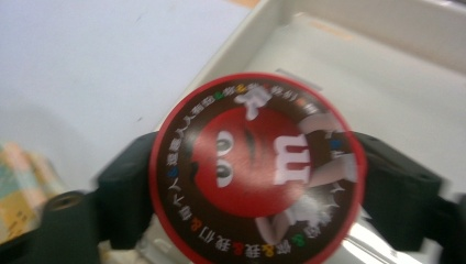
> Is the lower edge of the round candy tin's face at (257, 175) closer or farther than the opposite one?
closer
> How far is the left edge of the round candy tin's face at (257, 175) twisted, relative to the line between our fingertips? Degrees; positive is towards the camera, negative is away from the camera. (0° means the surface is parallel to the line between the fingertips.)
-3
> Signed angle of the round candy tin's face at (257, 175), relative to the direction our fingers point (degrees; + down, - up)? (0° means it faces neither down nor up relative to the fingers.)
-38
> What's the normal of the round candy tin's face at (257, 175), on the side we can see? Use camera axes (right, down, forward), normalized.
x=-0.04, y=-0.35, z=-0.94
